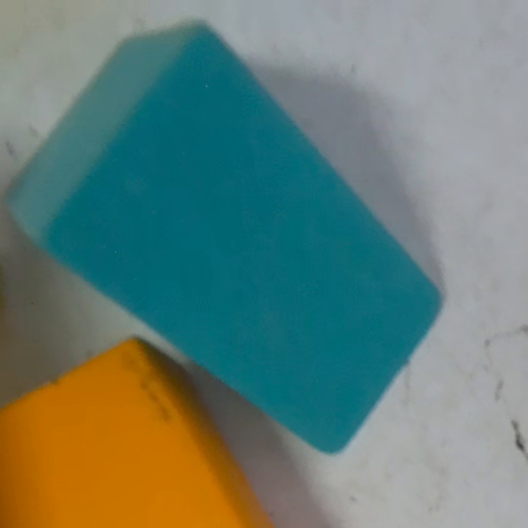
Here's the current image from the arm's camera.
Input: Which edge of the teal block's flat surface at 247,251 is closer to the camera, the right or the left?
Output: left
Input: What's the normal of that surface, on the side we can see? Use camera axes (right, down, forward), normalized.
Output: [0.29, 0.09, -0.95]
